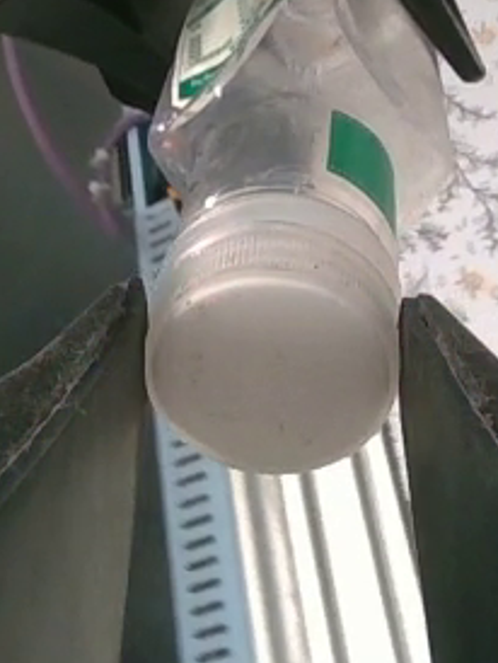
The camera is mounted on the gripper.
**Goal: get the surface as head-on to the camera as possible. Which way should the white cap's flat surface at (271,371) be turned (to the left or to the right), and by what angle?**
Turn it to the right by 4°.

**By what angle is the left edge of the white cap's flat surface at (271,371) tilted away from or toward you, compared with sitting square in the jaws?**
Away from me by 2°.

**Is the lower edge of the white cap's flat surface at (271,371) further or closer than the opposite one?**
Further.

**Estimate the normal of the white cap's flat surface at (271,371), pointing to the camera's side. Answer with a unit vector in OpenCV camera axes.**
(-0.08, 0.58, -0.81)

